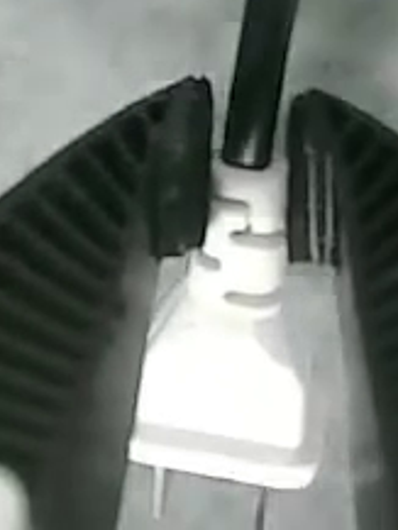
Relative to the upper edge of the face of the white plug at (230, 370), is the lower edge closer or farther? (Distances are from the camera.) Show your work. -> Normal (right, down, forward): [-0.09, 0.48, -0.87]
Result: Farther.
